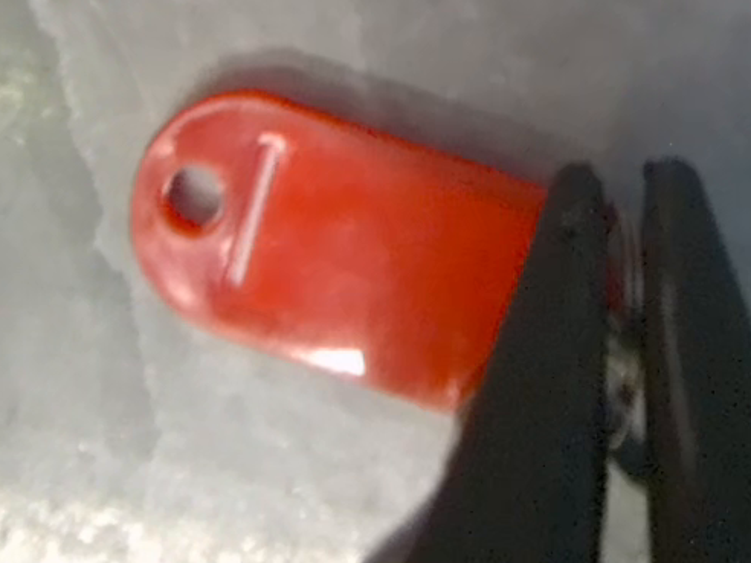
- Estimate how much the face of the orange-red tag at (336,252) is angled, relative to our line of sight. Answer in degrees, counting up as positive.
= -25
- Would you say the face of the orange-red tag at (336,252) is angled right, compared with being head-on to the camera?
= nope
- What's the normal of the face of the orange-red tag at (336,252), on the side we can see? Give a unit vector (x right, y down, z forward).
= (-0.25, 0.43, -0.87)
